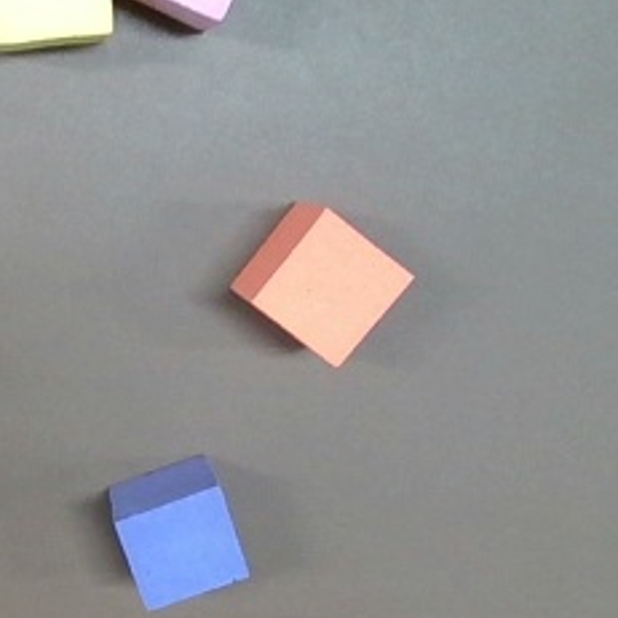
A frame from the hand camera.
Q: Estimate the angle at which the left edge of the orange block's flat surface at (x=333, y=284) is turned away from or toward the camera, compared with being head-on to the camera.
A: 13° toward the camera.
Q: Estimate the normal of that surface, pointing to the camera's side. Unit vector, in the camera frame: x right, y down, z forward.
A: (0.20, 0.17, -0.96)
